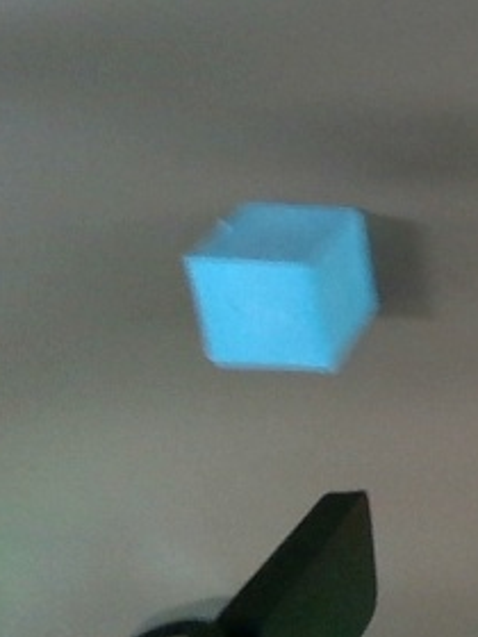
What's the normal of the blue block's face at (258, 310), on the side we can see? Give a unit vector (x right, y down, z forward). (-0.45, 0.50, -0.74)
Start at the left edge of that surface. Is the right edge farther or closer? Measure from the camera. Closer
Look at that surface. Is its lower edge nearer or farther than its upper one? Farther
